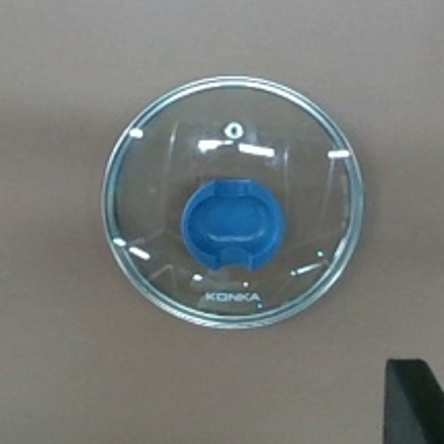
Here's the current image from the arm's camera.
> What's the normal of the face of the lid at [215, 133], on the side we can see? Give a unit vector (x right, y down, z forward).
(0.01, 0.31, -0.95)
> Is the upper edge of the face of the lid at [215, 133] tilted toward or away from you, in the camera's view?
toward
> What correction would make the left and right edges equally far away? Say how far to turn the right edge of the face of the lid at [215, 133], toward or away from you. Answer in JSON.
{"turn": "none", "degrees": 0}
